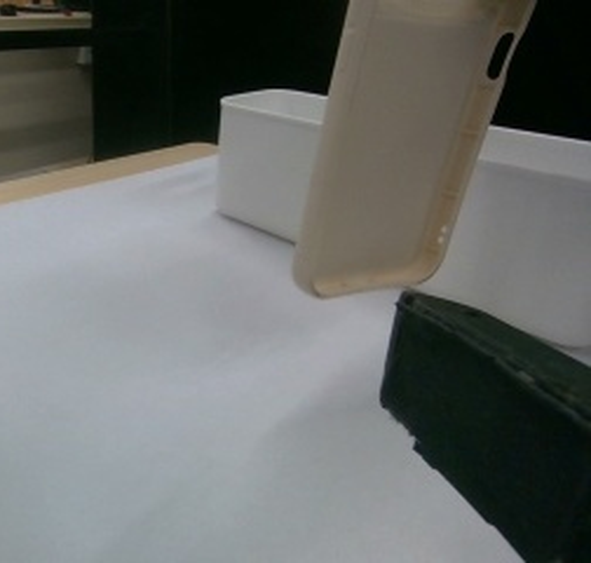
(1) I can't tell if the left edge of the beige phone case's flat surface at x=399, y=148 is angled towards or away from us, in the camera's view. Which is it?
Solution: towards us
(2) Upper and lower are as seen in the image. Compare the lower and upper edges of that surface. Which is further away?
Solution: the lower edge
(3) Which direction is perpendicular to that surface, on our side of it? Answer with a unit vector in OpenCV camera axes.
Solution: x=0.63, y=0.39, z=-0.67
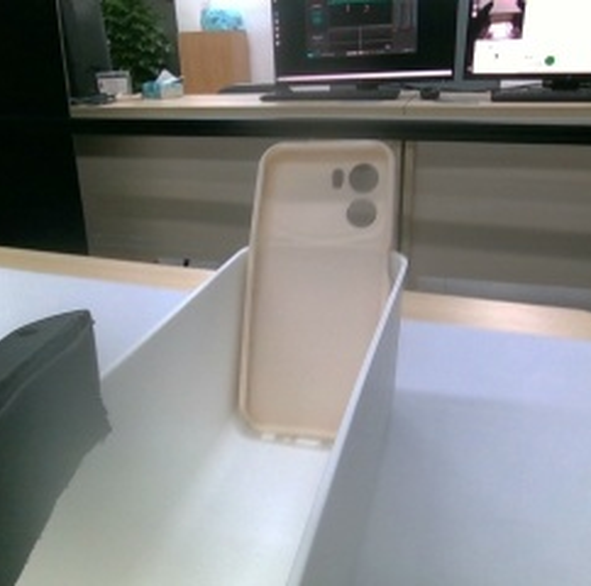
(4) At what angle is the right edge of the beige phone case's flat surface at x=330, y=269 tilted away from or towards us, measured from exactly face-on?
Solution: 8° towards us
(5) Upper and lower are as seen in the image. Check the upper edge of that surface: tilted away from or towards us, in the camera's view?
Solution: away from us
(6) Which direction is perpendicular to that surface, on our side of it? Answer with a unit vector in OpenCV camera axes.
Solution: x=-0.20, y=-0.11, z=-0.97
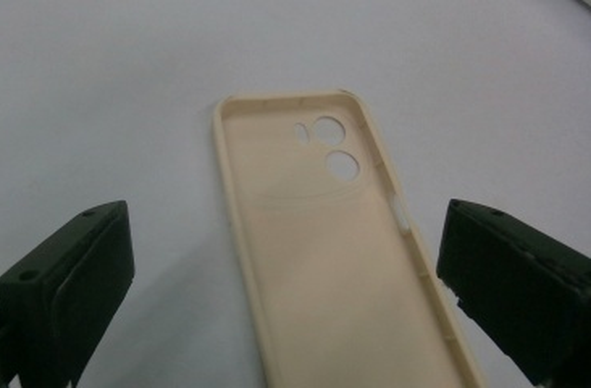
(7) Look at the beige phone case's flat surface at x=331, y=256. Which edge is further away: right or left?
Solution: the right edge
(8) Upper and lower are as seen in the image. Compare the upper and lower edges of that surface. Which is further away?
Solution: the upper edge
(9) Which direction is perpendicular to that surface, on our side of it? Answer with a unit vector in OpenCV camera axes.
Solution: x=0.30, y=-0.40, z=-0.87
